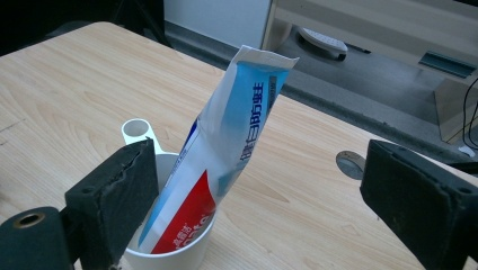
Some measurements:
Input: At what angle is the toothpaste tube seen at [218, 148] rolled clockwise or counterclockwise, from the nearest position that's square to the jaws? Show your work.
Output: Ends: lower [157, 259]; upper [275, 46]
Axis, upper to lower (right, down, forward): x=-0.47, y=0.83, z=0.29
Fingers: x=-0.01, y=-0.31, z=0.95
Result: CW by 28 degrees
